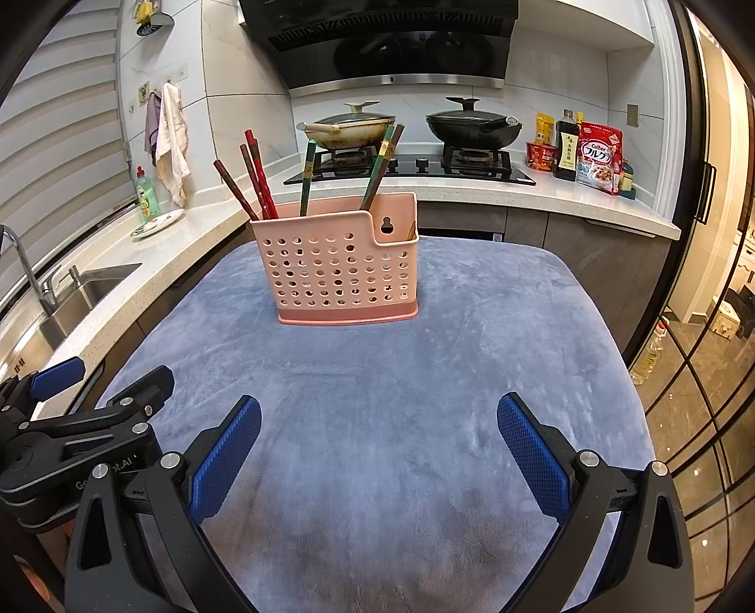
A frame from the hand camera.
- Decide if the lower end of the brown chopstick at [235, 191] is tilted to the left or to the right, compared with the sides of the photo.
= to the right
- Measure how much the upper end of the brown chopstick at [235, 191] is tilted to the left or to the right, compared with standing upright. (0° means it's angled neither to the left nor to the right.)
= to the left by 20 degrees
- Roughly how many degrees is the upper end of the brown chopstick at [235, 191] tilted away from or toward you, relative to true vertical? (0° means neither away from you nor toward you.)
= away from me by 8 degrees
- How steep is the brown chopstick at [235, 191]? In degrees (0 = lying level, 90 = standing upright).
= 69 degrees
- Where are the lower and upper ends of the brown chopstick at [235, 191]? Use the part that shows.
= [257, 222] and [215, 160]
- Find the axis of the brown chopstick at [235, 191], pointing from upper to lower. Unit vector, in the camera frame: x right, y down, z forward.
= [0.41, 0.69, 0.59]
